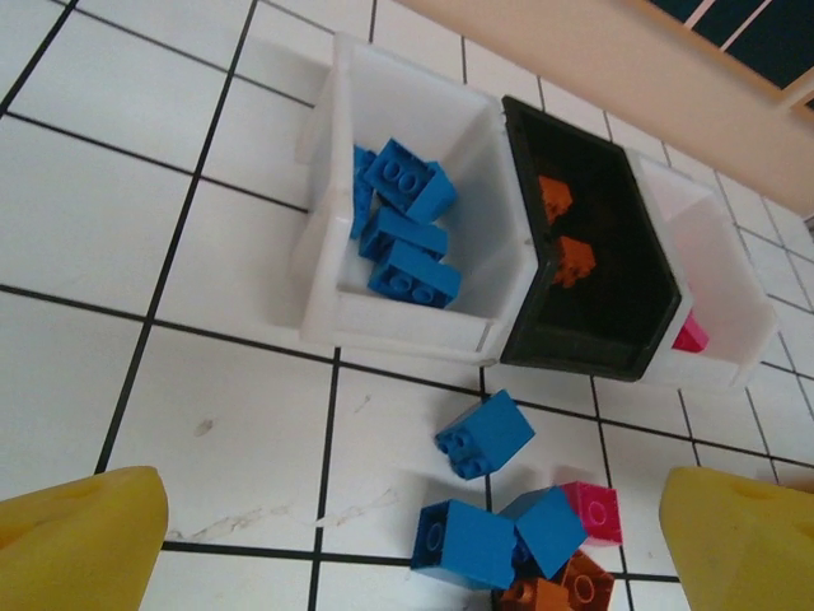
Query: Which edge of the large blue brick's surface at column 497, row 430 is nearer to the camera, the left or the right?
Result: left
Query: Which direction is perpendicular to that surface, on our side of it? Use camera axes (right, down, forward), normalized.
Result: x=0.43, y=-0.46, z=-0.78
